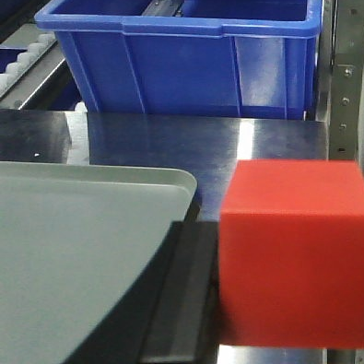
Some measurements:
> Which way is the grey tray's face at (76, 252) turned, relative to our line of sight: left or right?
Left
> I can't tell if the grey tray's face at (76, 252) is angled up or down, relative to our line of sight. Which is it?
Up
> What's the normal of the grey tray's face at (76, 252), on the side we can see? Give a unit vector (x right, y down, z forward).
[-0.11, -0.78, -0.61]
